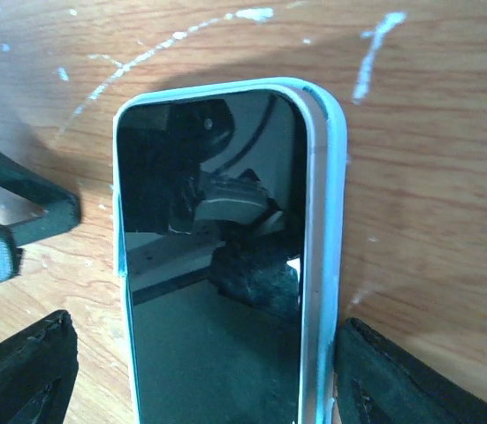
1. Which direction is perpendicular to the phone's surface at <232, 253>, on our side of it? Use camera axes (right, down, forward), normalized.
x=-0.48, y=0.18, z=-0.86
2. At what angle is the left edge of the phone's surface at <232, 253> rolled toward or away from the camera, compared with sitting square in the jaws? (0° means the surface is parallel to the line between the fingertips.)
34 degrees away from the camera
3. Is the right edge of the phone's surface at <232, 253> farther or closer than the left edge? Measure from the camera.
closer
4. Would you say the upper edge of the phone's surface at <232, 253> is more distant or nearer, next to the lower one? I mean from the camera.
nearer
